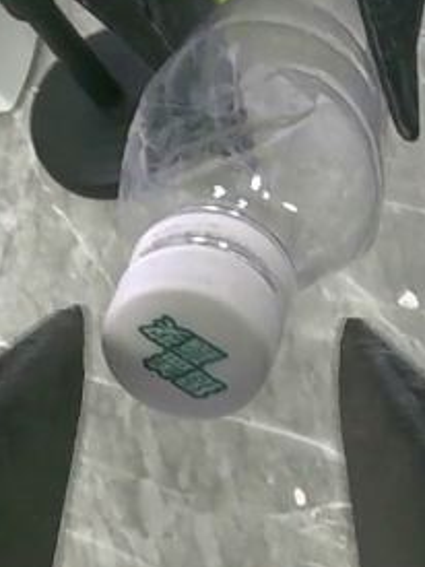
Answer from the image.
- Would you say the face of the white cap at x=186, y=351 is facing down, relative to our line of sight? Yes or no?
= yes
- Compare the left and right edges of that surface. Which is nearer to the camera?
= right
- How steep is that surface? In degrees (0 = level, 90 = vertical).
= 49 degrees
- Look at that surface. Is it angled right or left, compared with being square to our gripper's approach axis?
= left
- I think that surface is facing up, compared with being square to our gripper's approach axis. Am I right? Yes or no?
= yes
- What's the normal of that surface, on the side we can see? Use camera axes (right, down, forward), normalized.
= (-0.22, 0.52, -0.82)
